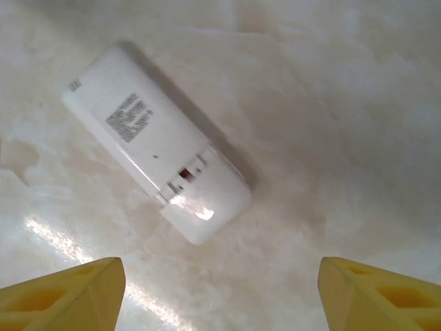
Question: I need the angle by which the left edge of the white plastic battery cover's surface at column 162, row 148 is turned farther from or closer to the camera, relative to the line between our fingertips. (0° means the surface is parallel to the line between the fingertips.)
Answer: farther by 2 deg

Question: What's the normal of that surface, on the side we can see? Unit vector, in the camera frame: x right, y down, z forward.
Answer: x=-0.03, y=-0.02, z=-1.00

